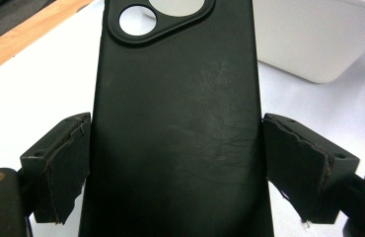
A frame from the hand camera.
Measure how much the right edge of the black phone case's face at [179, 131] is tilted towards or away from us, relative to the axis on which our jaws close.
Towards by 2°.

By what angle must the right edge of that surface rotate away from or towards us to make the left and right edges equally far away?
Turn it towards us by 4°.

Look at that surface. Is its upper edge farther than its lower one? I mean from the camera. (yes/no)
Yes.

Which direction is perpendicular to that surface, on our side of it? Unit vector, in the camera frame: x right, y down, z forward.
[0.08, -0.20, -0.98]

